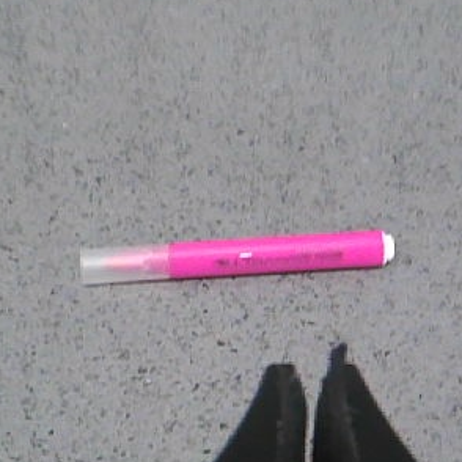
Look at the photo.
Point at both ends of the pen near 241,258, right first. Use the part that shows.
394,249 and 80,267
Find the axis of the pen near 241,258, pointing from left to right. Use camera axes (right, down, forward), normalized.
[1.00, -0.05, 0.08]
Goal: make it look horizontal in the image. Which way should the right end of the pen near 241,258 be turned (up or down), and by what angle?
Turn it down by 3°.
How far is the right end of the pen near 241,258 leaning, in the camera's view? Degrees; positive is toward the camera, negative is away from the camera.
-5
